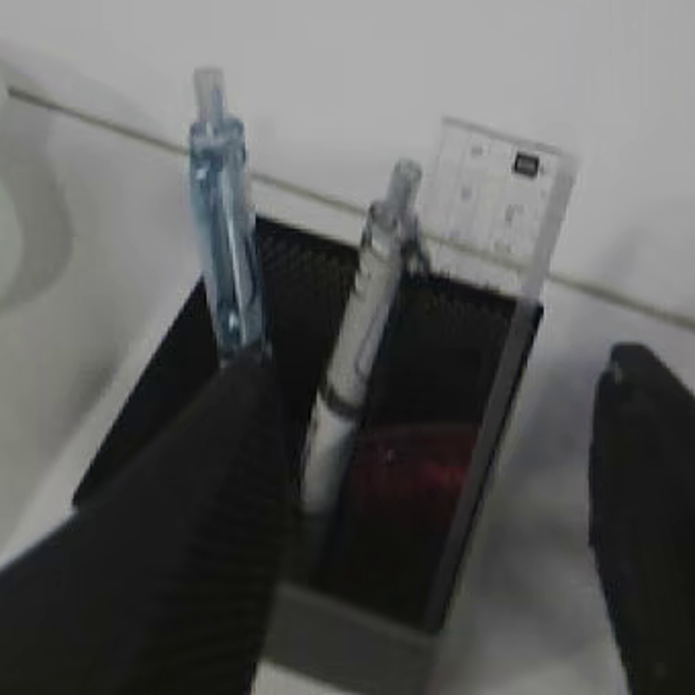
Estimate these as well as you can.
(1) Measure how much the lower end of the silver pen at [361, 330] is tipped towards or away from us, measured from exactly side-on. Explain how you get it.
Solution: Ends: lower [309, 514]; upper [410, 160]
Axis, upper to lower (right, down, forward): [-0.23, 0.82, 0.53]
Result: 32° away.
